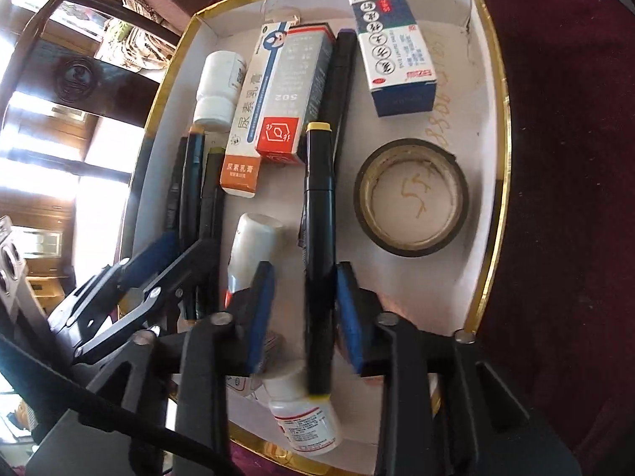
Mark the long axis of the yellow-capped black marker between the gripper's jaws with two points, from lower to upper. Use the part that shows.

[319, 398] and [319, 121]

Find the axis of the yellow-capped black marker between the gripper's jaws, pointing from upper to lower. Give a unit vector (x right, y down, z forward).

x=0.00, y=1.00, z=-0.02

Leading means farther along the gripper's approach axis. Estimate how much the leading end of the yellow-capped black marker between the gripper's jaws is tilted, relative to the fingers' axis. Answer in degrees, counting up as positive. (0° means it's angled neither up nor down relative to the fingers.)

68

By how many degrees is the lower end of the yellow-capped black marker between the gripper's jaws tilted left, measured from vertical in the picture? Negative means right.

0

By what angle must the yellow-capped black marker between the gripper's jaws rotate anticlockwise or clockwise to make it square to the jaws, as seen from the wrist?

0 degrees.

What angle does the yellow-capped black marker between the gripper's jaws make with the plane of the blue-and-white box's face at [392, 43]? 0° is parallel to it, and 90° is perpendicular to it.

1 degree.

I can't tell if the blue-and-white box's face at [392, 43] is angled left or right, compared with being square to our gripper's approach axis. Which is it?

Left.

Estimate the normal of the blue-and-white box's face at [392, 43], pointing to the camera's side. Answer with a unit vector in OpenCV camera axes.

x=-0.36, y=0.00, z=-0.93

